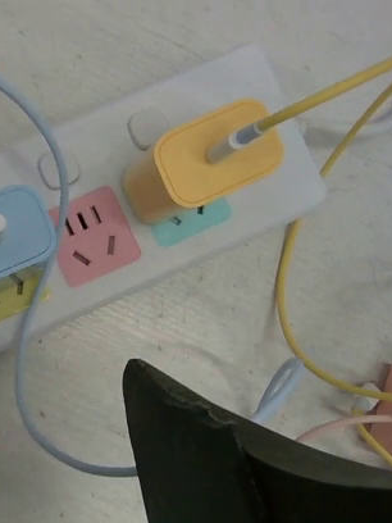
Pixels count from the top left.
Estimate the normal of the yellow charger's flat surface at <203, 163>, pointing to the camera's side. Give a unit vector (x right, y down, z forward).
[0.29, -0.12, -0.95]
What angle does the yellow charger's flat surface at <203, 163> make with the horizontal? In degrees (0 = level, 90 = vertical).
4 degrees
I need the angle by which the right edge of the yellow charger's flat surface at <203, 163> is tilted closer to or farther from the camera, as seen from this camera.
18 degrees farther
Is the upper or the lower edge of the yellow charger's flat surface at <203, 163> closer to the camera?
lower
